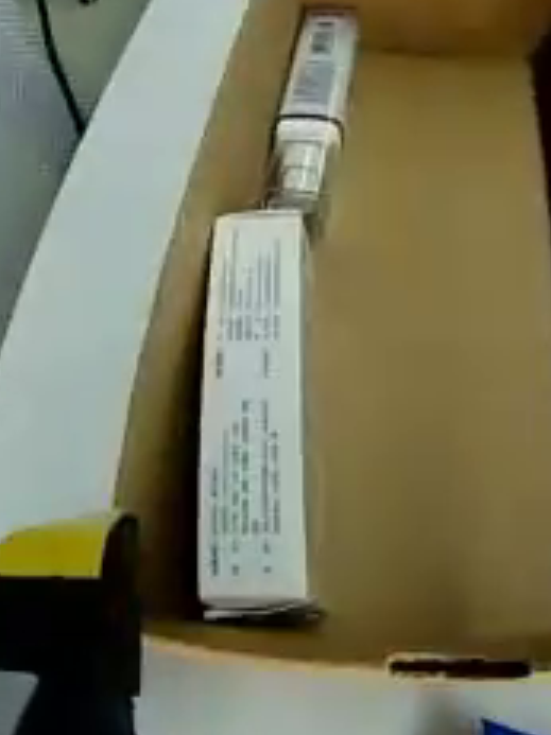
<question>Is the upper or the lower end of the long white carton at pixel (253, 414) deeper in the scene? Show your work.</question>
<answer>Ends: upper (262, 209); lower (255, 617)
Axis, lower to upper (right, down, forward): [0.02, -0.92, 0.40]
Result: The upper end</answer>
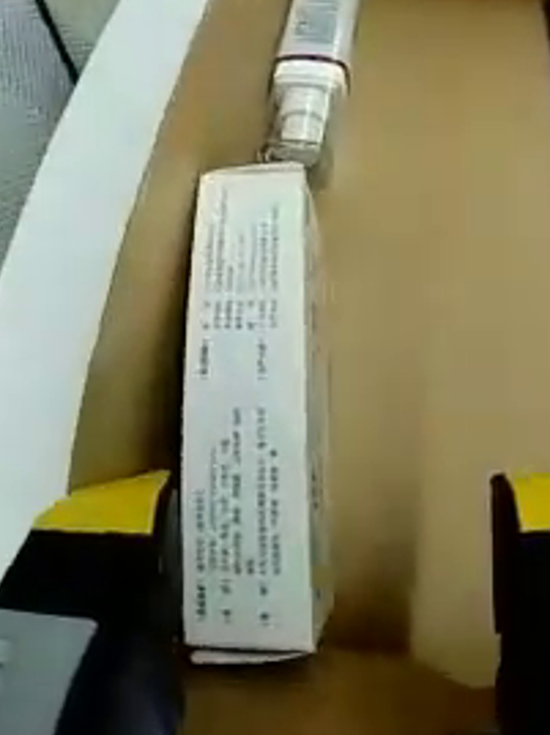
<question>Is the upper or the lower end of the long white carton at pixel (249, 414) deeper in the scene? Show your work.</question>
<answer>Ends: upper (251, 163); lower (259, 661)
Axis, lower to upper (right, down, forward): [-0.01, -0.97, 0.26]
Result: The upper end</answer>
